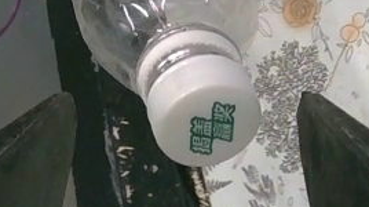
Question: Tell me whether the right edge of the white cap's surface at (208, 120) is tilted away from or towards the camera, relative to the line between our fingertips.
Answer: Away.

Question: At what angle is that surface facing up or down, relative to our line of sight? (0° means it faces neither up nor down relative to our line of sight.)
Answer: Down by 39 degrees.

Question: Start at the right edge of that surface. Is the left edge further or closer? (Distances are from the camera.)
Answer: Closer.

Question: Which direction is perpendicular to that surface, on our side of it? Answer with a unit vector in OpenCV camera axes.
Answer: [0.19, 0.59, -0.79]

